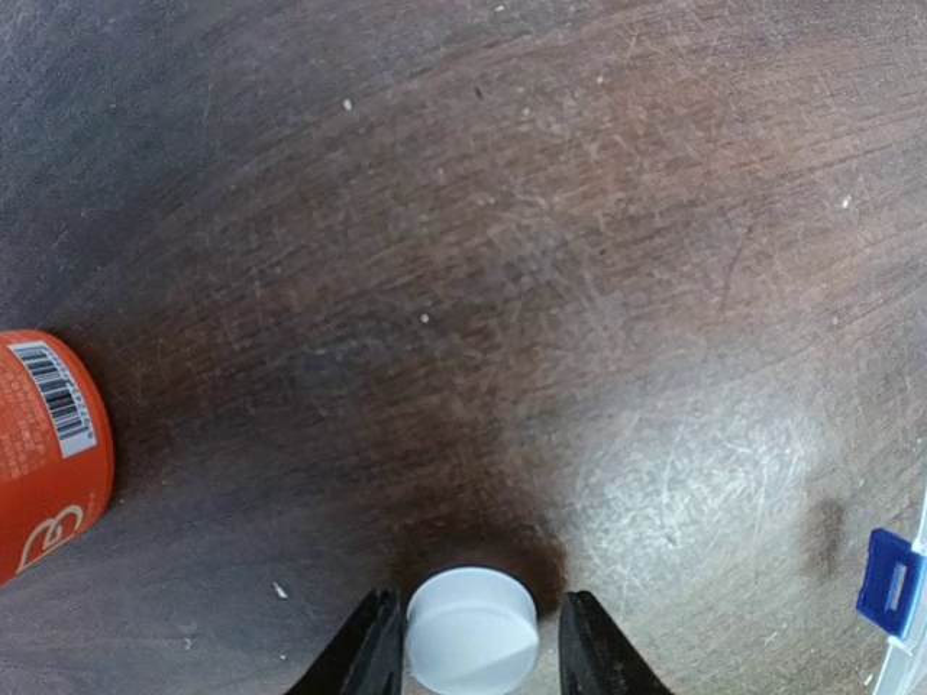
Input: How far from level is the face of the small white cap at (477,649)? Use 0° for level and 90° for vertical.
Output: 6°
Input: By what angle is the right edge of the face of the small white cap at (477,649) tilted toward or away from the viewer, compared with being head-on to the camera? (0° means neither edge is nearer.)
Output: 0°
